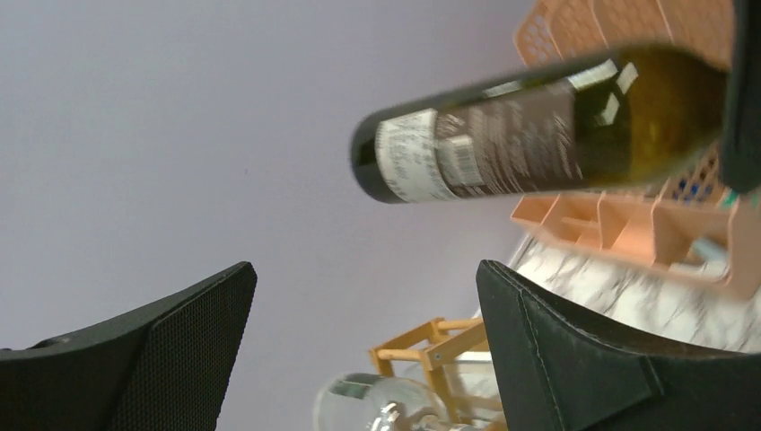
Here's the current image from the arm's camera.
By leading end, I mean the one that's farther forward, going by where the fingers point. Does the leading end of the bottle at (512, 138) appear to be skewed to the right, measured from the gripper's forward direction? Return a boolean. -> false
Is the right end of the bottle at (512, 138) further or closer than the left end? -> closer
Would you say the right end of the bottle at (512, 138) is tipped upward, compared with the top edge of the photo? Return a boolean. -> true
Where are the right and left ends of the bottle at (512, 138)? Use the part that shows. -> (728, 98) and (352, 168)
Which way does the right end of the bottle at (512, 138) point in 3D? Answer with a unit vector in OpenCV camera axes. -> [0.79, -0.07, -0.60]
